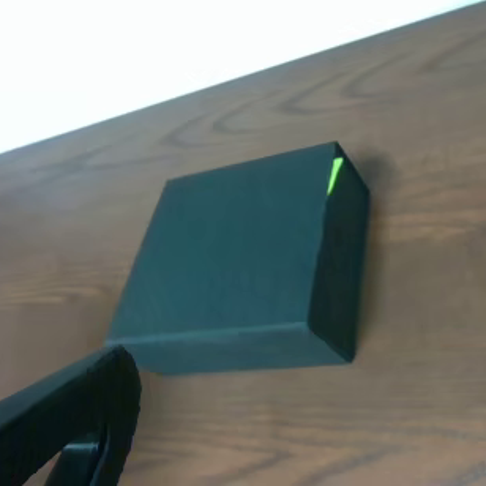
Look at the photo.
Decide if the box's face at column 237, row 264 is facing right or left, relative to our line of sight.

Left

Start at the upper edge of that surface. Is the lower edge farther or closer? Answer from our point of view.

Closer

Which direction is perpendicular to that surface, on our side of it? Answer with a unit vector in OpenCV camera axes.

[-0.56, -0.50, -0.66]

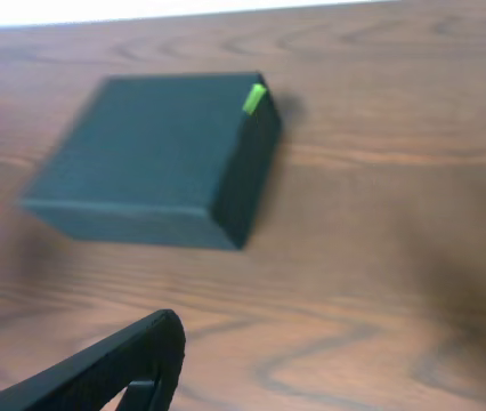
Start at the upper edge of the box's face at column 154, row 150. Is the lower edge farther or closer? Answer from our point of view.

Closer

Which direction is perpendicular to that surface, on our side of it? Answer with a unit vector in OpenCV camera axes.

[-0.37, -0.51, -0.77]

